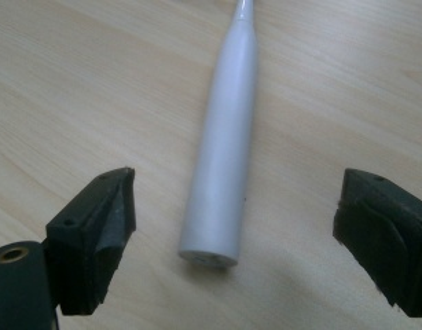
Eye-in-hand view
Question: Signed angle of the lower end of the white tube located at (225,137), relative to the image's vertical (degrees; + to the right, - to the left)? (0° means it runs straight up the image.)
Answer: -9

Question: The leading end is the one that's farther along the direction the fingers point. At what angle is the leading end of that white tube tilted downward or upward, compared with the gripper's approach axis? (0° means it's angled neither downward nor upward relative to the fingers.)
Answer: 43° upward

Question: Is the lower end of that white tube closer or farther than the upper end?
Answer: closer

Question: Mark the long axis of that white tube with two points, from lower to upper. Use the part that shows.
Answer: (206,264) and (246,0)

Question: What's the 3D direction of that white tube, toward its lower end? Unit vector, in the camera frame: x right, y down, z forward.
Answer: (-0.15, 0.86, -0.49)

